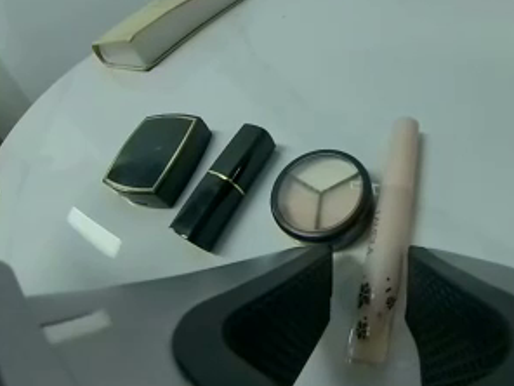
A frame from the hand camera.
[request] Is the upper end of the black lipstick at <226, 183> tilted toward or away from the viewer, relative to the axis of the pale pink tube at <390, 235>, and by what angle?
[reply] Toward by 6 deg.
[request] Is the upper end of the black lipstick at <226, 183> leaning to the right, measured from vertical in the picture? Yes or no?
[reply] Yes.
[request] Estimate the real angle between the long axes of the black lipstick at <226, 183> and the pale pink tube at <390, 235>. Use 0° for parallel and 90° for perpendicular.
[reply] 8 deg.
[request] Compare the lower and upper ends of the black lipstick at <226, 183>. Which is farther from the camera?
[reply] Upper.
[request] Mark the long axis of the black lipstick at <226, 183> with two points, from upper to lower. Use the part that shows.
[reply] <263, 129> and <190, 242>
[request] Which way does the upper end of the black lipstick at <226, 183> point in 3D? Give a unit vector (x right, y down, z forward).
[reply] (0.50, -0.84, 0.21)
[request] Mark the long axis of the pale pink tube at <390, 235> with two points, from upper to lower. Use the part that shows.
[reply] <408, 118> and <366, 364>
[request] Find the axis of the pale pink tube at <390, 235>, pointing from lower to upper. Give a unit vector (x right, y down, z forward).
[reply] (0.39, -0.87, 0.29)
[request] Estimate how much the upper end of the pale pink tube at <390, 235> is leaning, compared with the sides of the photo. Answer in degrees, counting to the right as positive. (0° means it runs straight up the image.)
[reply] 10
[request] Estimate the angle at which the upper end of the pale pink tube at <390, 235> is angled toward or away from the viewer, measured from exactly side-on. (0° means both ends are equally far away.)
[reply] Away by 20 deg.
